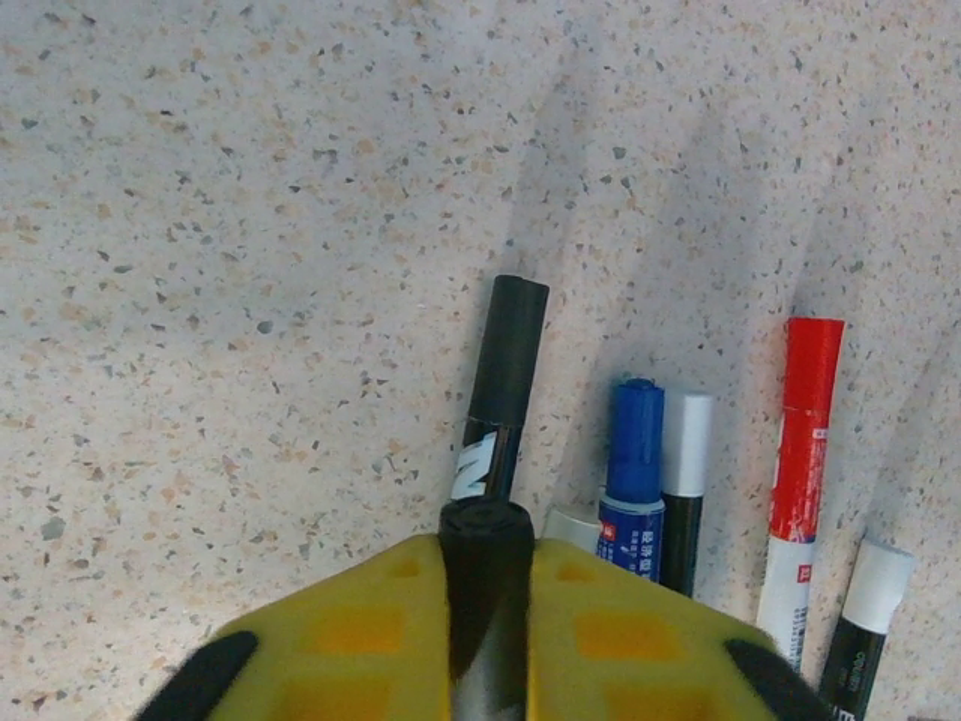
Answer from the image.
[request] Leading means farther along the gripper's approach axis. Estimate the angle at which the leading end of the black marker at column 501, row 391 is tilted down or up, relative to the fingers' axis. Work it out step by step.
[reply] Ends: upper column 526, row 279; lower column 476, row 504
Axis, lower to upper (right, down, forward): x=0.22, y=-0.98, z=0.01
Fingers: x=0.02, y=-0.46, z=0.89
Result: 62 degrees up.
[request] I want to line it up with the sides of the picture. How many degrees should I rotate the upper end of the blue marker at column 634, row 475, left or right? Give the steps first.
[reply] Ends: upper column 640, row 379; lower column 627, row 576
Result: Turn it 4 degrees left.
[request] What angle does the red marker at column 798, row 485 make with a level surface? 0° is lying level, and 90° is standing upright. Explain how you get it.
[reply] Ends: upper column 816, row 318; lower column 778, row 663
Axis, lower to upper (right, down, forward): x=0.07, y=-1.00, z=-0.06
Up: x=0.37, y=0.10, z=-0.92
Result: 1 degree.
